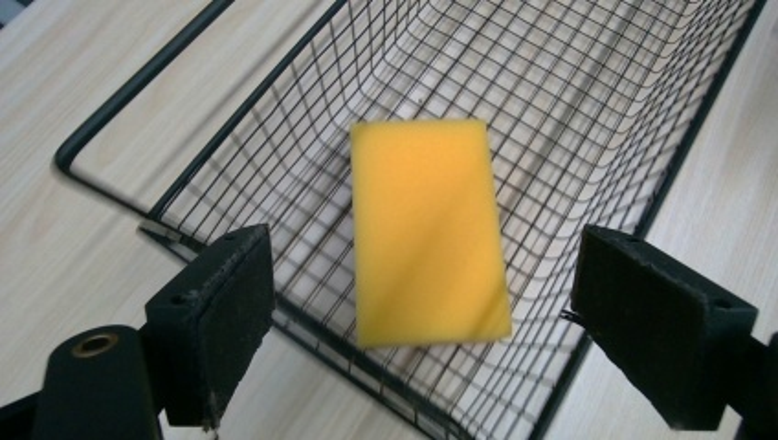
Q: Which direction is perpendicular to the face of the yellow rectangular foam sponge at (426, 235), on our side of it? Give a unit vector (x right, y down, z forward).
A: [0.06, -0.27, -0.96]
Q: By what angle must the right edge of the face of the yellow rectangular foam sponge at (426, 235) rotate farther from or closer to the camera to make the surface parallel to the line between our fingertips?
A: turn it 3° closer to the camera
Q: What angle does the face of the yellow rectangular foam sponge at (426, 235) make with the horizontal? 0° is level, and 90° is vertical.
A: 1°
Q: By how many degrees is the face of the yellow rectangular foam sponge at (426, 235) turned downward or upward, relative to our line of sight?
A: 14° up
